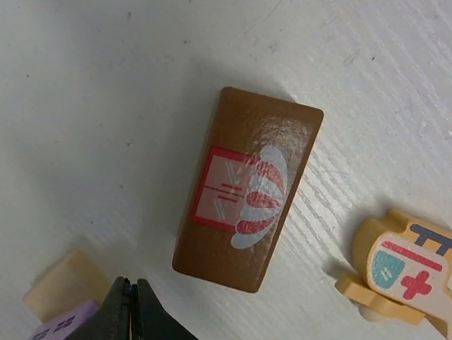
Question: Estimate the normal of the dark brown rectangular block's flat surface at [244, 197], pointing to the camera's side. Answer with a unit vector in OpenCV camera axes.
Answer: (0.05, 0.16, -0.99)

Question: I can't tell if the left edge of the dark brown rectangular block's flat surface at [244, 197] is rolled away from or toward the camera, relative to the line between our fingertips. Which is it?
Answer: Away from the camera.

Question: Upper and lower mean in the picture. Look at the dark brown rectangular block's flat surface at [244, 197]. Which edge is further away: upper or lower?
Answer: The lower edge.

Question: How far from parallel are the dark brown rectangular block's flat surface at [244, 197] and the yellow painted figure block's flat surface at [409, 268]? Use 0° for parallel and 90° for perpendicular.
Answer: 1 degree.

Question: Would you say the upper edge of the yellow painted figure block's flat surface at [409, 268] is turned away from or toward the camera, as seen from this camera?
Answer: Toward the camera.

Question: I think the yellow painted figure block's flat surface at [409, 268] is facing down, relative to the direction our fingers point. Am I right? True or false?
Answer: False.

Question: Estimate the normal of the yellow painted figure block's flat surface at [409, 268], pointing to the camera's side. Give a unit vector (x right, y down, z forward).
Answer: (0.05, 0.17, -0.98)

